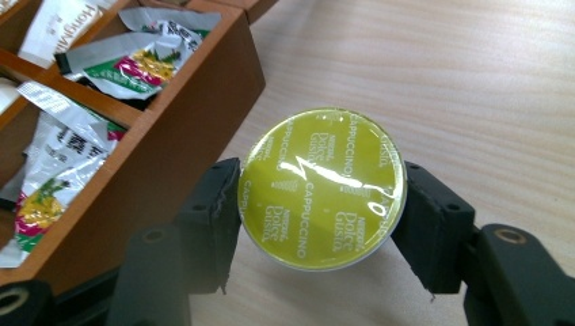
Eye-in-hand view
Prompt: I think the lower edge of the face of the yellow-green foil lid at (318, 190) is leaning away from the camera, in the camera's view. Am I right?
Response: no

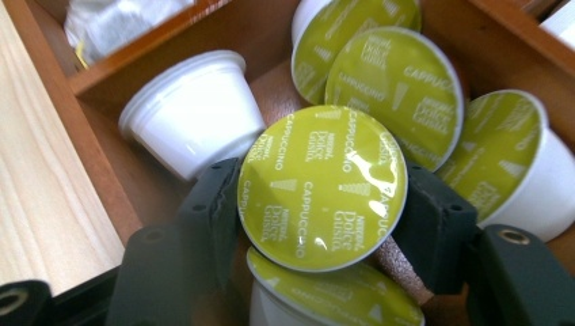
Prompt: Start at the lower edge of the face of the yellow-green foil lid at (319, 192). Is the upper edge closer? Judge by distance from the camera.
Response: no

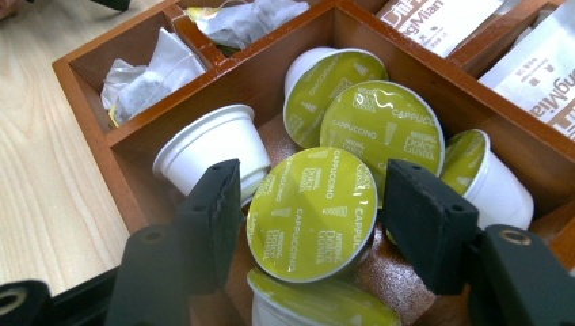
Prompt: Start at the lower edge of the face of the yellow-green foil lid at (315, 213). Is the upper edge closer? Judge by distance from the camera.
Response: no

